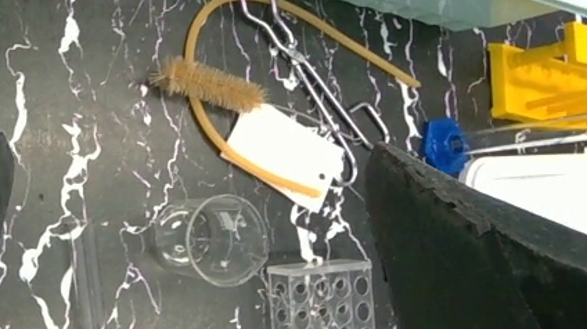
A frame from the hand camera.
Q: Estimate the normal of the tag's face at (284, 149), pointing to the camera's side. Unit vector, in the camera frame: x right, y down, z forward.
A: (0.53, -0.08, -0.85)
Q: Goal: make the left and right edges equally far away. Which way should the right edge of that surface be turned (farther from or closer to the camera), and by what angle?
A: Turn it closer to the camera by 31 deg
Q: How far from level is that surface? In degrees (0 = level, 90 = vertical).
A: 2 deg
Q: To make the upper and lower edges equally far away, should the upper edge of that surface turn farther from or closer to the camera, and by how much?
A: Turn it closer to the camera by 7 deg
